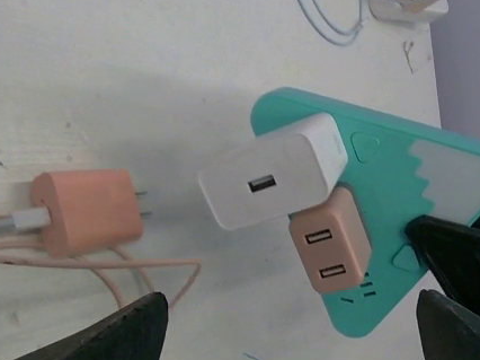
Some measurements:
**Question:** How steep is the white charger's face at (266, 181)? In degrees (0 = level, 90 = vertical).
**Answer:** 65 degrees.

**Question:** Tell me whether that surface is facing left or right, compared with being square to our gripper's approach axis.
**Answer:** Left.

